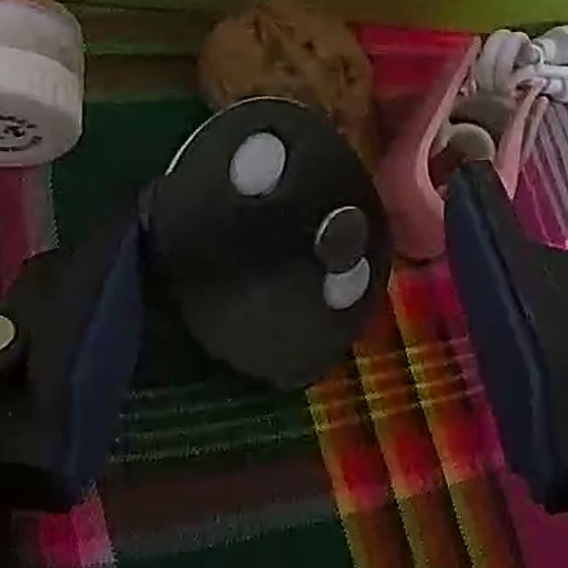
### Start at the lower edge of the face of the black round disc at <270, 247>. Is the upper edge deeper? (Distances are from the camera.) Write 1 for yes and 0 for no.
0

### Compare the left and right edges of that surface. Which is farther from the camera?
the right edge

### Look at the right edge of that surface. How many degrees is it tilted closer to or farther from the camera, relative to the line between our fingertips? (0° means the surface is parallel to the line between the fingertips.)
farther from the camera by 24 degrees

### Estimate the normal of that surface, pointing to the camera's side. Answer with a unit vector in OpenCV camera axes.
[0.40, 0.23, -0.89]

